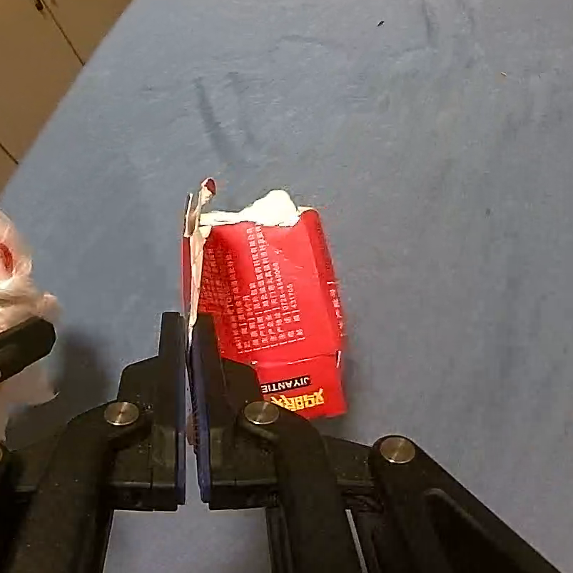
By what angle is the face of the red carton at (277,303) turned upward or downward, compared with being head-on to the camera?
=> 0°
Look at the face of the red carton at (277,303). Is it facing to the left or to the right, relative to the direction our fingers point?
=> left
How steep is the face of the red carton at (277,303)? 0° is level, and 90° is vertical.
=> 24°
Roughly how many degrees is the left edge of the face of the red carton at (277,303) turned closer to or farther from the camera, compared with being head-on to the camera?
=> 0°
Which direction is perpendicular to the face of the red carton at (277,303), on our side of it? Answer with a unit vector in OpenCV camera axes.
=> [0.02, -0.03, -1.00]
